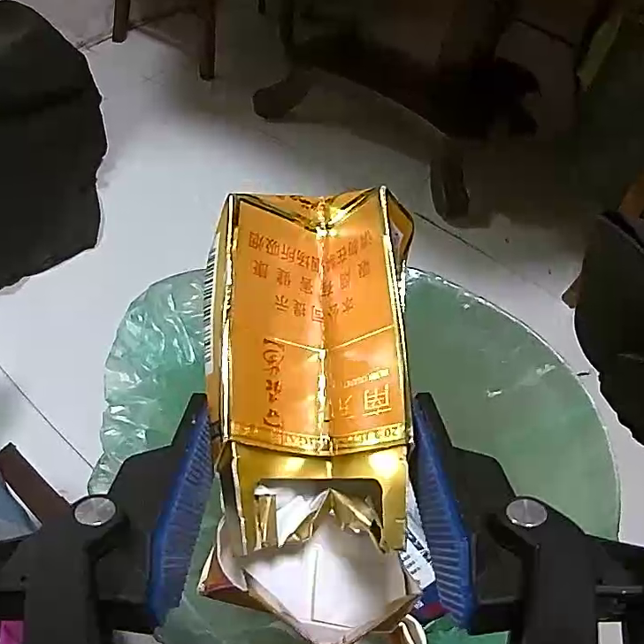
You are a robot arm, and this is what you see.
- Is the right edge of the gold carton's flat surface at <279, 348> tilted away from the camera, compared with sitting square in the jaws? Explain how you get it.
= Normal (right, down, forward): (0.37, -0.30, -0.88)
Line between the fingertips: (1.00, 0.00, 0.03)
Result: yes
